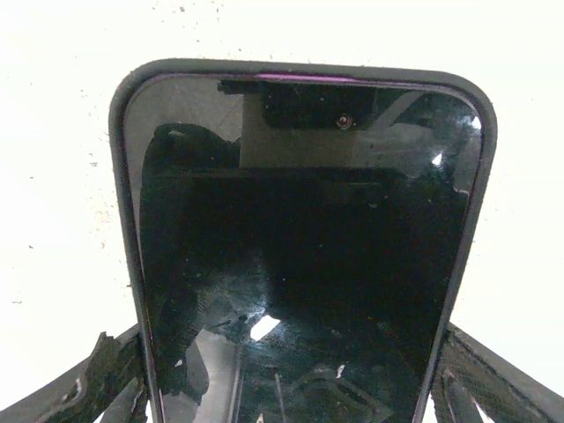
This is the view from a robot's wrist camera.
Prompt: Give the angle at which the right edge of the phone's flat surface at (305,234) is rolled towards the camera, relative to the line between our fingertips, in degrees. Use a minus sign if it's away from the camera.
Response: -1

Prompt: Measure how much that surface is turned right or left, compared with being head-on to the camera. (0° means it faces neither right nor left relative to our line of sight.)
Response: 4° right

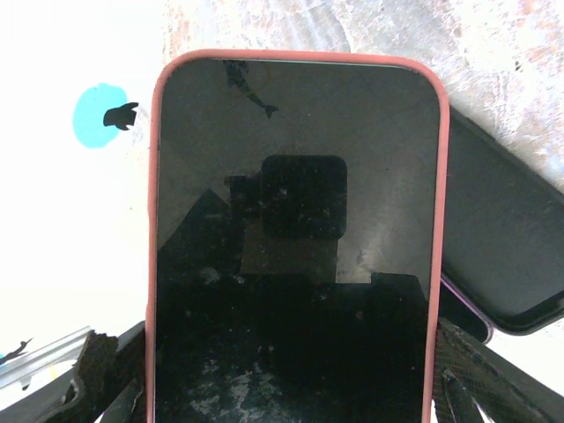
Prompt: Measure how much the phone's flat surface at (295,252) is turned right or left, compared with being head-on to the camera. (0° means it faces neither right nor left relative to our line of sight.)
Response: 3° right

